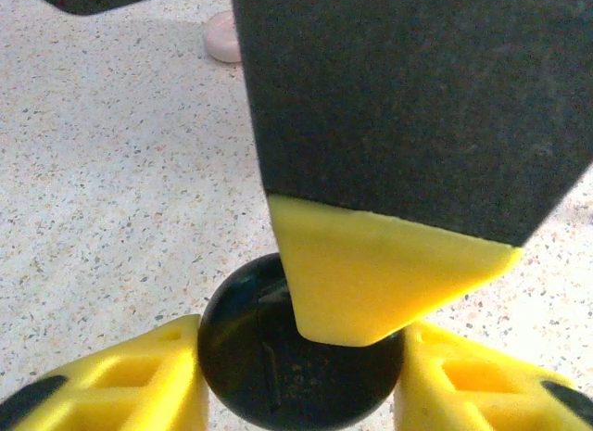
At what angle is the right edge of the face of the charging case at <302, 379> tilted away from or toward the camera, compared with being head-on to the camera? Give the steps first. Normal (right, down, forward): x=0.00, y=0.29, z=-0.96
Result: away from the camera by 1 deg
